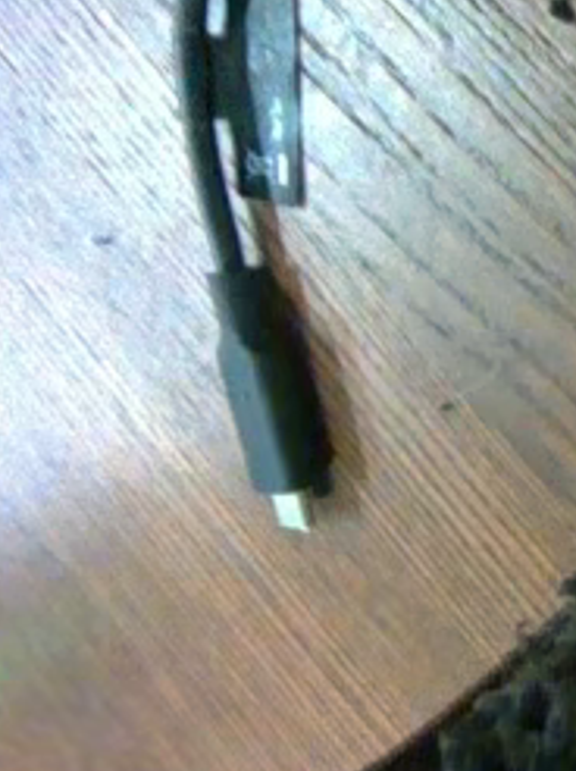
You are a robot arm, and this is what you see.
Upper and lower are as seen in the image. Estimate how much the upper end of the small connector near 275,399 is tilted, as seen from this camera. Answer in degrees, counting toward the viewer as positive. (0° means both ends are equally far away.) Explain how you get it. Ends: upper 244,269; lower 307,529
Axis, lower to upper (right, down, forward): [-0.23, -0.97, -0.12]
Result: 8
